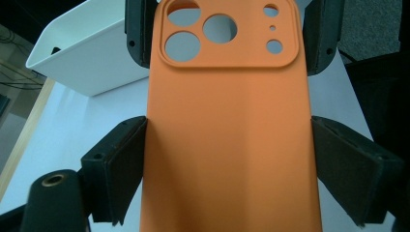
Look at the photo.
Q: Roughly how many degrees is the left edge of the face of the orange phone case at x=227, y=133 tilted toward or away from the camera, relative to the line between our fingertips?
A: 2 degrees away from the camera
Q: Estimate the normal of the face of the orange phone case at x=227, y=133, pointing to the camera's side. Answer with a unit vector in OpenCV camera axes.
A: x=-0.04, y=-0.22, z=-0.97
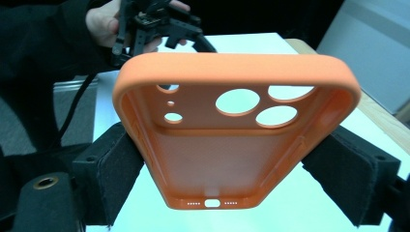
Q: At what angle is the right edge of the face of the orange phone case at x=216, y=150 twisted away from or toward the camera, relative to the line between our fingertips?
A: 1 degree away from the camera
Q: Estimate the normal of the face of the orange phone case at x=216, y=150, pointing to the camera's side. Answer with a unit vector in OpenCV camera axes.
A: x=0.01, y=0.77, z=-0.63
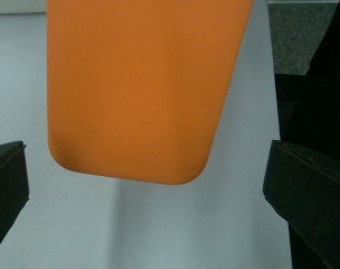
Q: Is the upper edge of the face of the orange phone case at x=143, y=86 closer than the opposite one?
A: Yes
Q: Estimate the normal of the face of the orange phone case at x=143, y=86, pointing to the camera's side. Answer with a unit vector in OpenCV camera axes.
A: x=0.11, y=0.35, z=-0.93
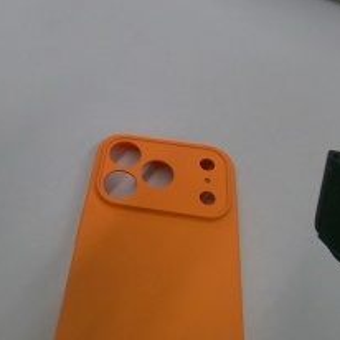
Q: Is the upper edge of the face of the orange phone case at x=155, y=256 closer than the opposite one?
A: No
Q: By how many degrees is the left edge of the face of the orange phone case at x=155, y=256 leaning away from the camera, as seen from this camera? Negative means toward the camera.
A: -8
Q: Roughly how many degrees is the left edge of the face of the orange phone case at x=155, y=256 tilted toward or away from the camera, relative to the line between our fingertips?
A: 0 degrees
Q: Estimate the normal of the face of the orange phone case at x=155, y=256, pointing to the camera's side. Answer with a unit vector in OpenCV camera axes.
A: x=0.15, y=-0.53, z=-0.83
